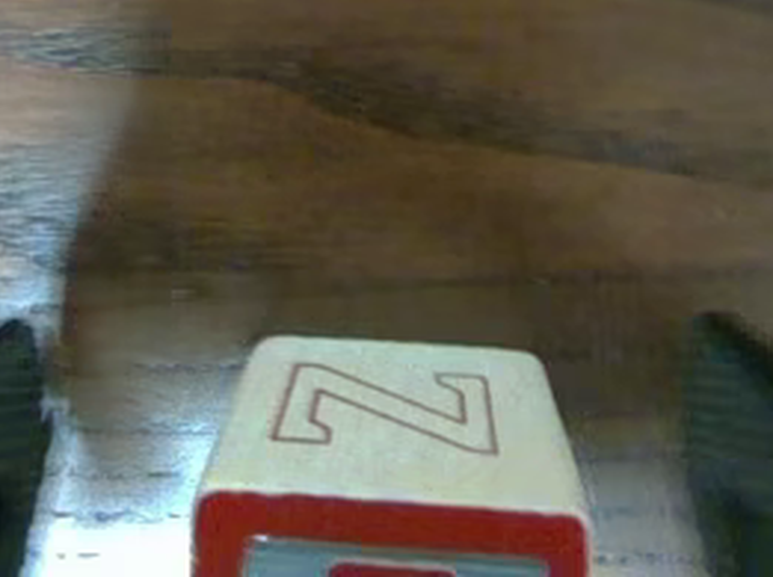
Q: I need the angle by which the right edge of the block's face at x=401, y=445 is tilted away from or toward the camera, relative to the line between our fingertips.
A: Away from the camera by 1°
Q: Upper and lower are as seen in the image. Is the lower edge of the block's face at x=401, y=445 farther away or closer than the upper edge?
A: Closer
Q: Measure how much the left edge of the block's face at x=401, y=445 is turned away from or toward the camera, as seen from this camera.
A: Toward the camera by 4°
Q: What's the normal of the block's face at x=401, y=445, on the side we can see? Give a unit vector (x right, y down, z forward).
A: [0.03, -0.92, -0.40]
